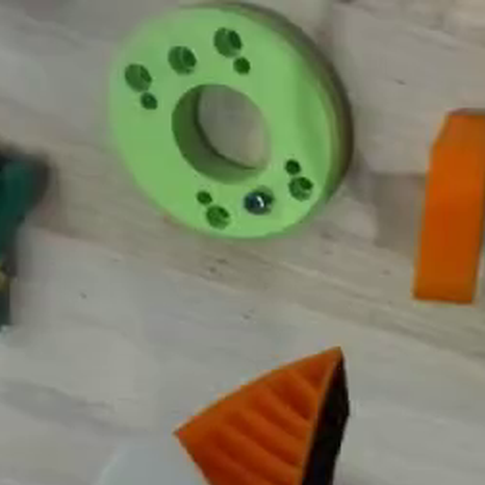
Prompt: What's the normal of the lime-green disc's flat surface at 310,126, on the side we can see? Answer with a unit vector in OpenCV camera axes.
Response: [-0.34, 0.39, -0.86]

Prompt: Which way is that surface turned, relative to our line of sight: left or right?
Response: Left.

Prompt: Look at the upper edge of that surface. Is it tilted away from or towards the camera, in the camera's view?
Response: Towards.

